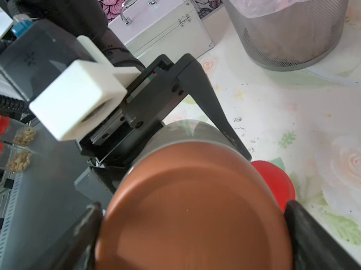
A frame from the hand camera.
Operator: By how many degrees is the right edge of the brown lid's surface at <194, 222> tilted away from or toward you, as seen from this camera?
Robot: toward by 1 degree
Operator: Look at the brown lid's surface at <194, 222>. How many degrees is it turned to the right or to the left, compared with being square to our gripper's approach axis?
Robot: left by 1 degree
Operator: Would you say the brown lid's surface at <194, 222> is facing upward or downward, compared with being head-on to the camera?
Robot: down
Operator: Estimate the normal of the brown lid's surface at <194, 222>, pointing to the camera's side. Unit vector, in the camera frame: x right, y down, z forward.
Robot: [-0.08, 0.20, -0.98]
